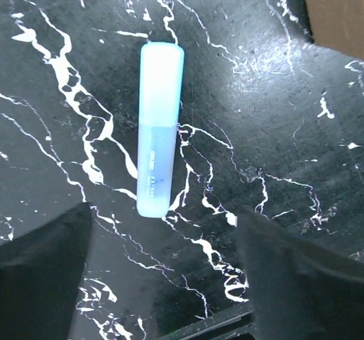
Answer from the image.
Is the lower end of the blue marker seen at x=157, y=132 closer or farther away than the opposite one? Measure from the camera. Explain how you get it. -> Ends: lower x=152, y=217; upper x=163, y=42
Axis, upper to lower (right, down, forward): [-0.10, 0.86, 0.50]
Result: Farther away
